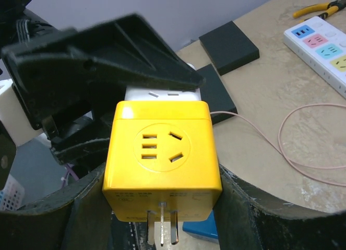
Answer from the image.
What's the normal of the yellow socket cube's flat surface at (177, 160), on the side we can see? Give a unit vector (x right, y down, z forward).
x=0.03, y=-0.62, z=-0.79
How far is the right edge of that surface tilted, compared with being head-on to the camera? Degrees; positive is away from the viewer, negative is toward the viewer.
3
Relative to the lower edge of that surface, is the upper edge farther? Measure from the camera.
Yes.
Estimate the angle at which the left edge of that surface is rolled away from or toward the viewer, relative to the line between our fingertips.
0°.
